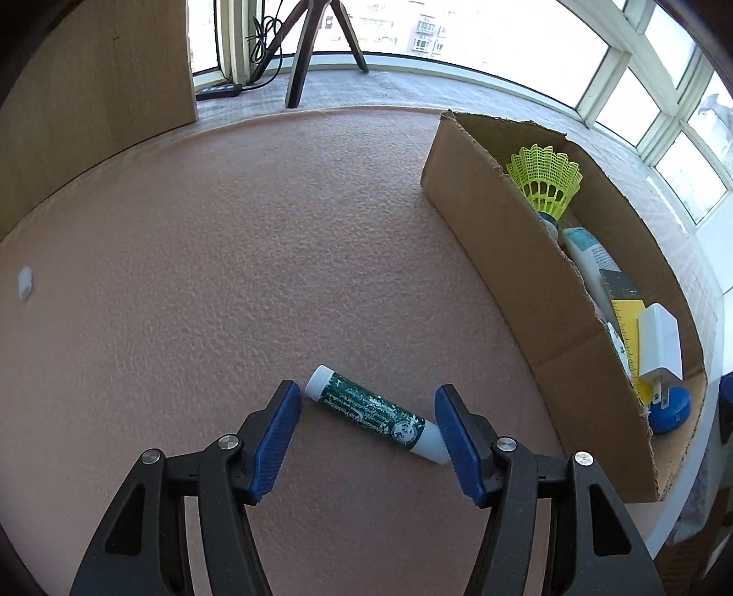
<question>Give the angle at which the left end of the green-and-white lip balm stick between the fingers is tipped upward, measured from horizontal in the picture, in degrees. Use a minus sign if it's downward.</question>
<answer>28</answer>
